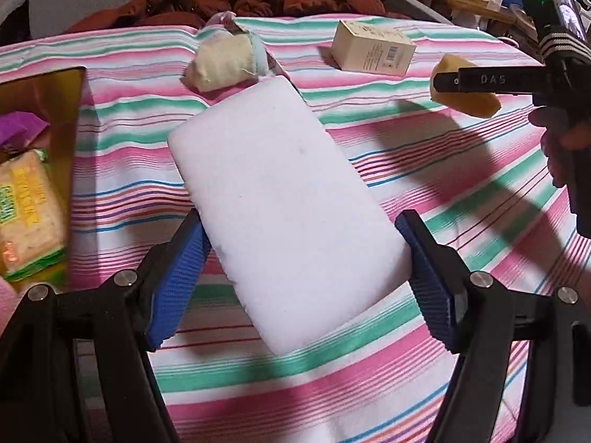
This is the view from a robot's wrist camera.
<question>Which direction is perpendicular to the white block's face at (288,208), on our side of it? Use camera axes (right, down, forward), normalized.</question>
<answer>x=-0.04, y=-0.23, z=-0.97</answer>
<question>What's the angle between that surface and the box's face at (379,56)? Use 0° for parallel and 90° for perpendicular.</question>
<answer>70°</answer>
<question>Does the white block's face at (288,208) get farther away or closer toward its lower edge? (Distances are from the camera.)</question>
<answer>closer</answer>
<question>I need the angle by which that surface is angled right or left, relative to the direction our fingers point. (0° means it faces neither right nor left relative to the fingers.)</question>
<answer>left by 3°</answer>
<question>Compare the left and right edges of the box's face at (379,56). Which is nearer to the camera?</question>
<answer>left</answer>
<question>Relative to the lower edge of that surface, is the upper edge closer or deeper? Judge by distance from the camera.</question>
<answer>closer</answer>
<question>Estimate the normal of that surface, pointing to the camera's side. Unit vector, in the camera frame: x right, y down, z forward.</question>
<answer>x=0.21, y=0.80, z=-0.56</answer>
